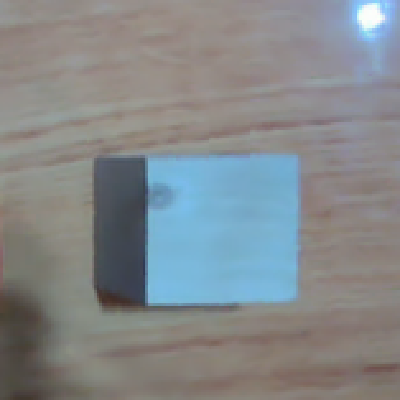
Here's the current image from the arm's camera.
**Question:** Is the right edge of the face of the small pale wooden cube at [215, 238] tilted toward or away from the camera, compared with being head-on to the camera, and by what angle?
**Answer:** away from the camera by 25 deg

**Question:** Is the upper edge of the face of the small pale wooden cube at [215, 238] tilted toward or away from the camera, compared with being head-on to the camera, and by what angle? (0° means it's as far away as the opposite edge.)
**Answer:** toward the camera by 4 deg

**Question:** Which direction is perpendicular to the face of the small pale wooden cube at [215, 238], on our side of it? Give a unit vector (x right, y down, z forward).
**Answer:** [0.42, 0.04, -0.91]

